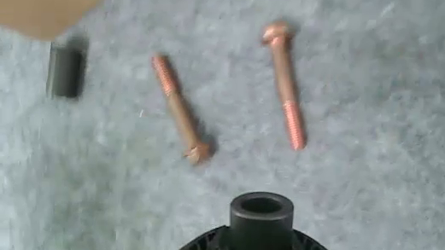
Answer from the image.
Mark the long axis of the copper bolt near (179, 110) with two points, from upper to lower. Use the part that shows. (156, 54) and (201, 162)
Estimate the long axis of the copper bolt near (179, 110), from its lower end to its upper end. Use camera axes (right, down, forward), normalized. x=-0.37, y=-0.88, z=0.30
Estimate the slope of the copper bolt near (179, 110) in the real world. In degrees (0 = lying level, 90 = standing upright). 6 deg
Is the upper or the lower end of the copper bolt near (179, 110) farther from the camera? upper
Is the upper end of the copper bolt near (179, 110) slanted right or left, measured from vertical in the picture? left
